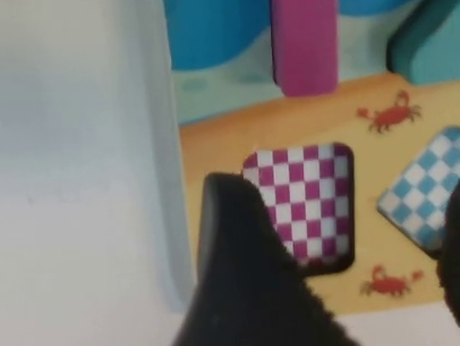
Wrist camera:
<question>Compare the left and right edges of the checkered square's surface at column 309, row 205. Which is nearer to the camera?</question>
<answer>The left edge.</answer>
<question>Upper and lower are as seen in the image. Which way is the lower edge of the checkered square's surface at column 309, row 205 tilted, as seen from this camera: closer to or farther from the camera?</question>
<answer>Farther from the camera.</answer>
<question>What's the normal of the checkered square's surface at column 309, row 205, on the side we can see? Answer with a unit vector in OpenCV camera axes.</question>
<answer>x=0.17, y=0.45, z=-0.88</answer>
